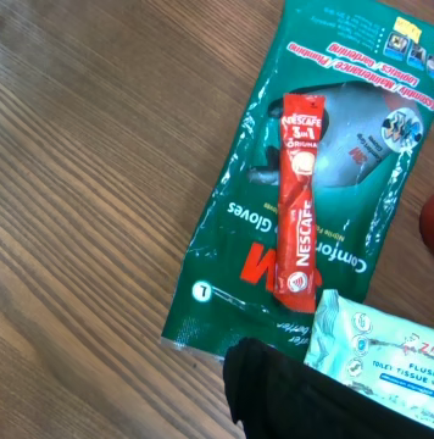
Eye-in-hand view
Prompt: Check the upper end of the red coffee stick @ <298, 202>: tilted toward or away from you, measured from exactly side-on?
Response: Away from me.

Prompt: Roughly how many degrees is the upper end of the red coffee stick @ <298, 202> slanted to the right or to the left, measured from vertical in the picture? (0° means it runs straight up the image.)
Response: To the right by 1°.

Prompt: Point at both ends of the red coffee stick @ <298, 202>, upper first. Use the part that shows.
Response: <300, 92> and <295, 310>

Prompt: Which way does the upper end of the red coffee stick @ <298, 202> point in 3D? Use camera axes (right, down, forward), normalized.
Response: x=0.04, y=-0.99, z=0.10

